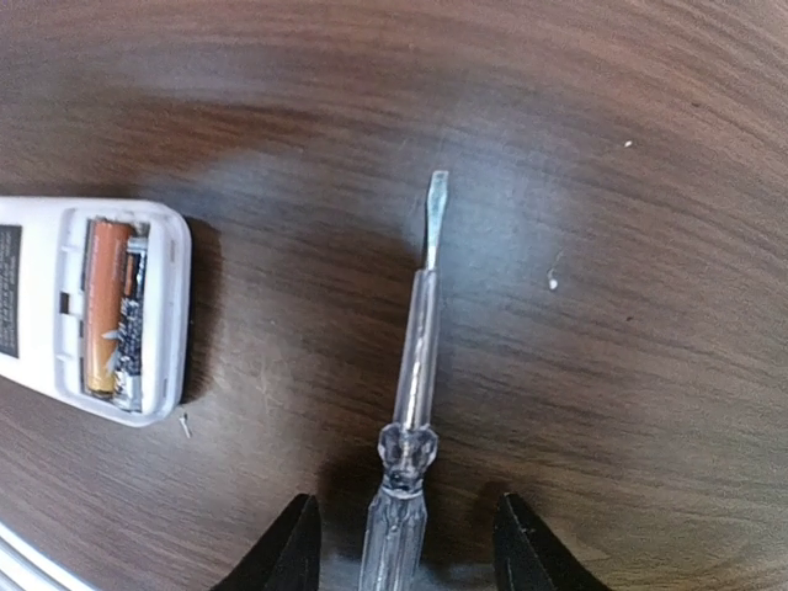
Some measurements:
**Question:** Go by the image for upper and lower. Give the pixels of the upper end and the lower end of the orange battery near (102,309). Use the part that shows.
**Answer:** (111,221) and (100,397)

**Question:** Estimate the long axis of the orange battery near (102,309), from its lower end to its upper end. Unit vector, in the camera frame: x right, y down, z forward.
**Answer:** x=0.14, y=-0.99, z=-0.04

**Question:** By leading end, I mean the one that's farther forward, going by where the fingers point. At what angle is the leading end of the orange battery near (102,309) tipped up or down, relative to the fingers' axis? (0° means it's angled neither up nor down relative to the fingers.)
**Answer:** up by 68°

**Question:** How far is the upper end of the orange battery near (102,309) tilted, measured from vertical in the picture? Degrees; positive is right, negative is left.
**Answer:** 4

